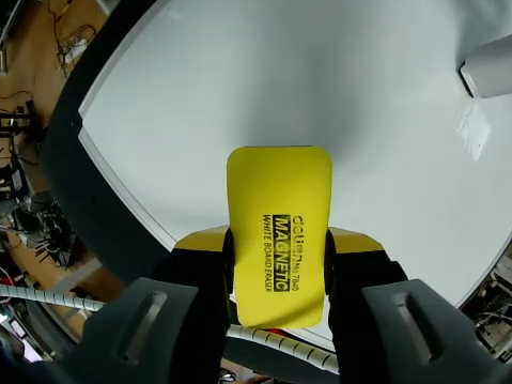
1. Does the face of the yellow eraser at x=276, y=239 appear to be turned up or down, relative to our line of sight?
Down
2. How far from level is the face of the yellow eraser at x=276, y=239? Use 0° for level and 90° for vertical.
4°
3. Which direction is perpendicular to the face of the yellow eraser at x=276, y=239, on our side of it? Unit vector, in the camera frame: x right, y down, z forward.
x=-0.09, y=0.20, z=-0.98
